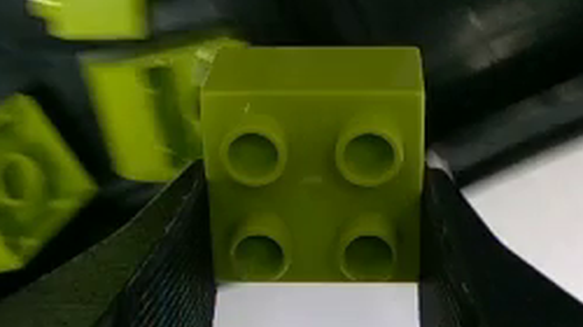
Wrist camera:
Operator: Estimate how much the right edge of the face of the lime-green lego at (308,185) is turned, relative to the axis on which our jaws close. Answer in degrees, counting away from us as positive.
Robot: -1
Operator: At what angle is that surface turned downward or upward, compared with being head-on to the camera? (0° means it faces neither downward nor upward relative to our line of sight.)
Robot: Downward by 24°.
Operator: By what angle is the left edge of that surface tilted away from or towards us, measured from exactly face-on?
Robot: Away from us by 4°.
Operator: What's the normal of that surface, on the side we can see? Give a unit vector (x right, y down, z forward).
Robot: (-0.09, 0.38, -0.92)
